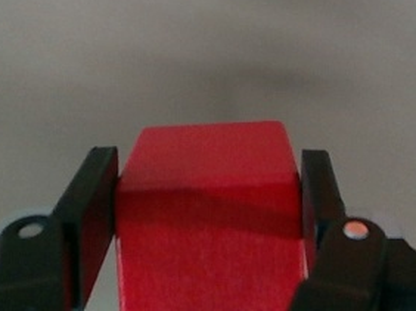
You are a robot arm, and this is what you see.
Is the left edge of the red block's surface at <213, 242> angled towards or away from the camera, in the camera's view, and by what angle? Away by 1°
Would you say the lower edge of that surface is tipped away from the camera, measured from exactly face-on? Yep
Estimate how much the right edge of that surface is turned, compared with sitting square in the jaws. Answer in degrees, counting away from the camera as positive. 2
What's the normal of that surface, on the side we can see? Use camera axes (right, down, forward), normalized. (-0.03, 0.33, -0.95)
